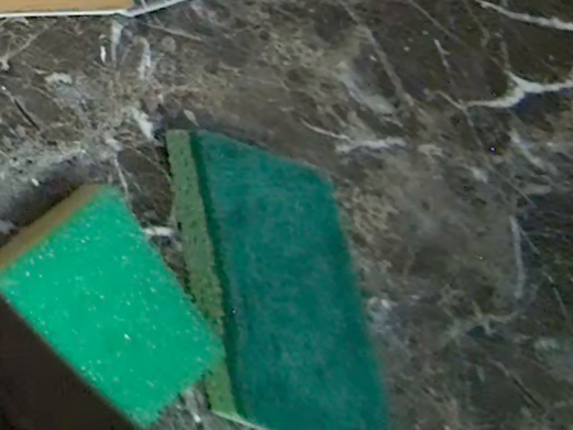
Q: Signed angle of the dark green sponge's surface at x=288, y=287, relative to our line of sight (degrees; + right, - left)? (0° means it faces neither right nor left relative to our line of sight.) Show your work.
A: Normal (right, down, forward): x=0.73, y=-0.18, z=-0.66
Result: 47
